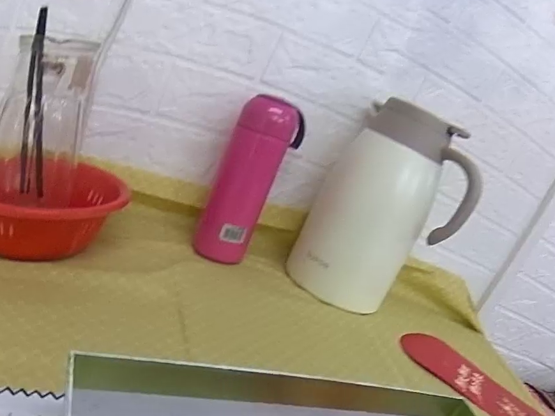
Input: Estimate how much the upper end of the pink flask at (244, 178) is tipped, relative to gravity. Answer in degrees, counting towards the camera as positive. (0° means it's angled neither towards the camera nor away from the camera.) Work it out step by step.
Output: Ends: upper (276, 97); lower (214, 260)
Axis, lower to upper (right, down, forward): (0.36, -0.92, -0.18)
Up: (0.37, -0.89, -0.25)
Result: -4
